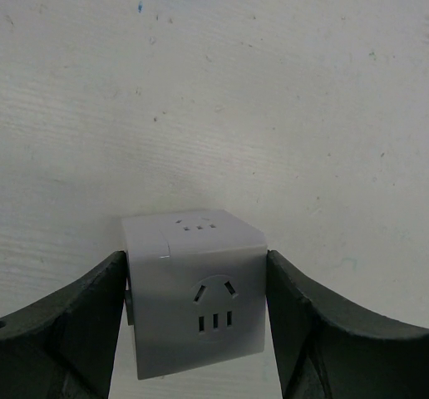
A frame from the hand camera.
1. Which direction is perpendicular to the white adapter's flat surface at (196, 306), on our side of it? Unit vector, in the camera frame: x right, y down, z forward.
x=0.31, y=0.17, z=-0.94
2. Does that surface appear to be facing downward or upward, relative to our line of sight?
down
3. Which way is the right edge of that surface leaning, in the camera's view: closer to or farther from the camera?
farther
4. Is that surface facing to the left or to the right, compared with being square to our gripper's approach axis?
right
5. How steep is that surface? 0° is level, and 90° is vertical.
7°
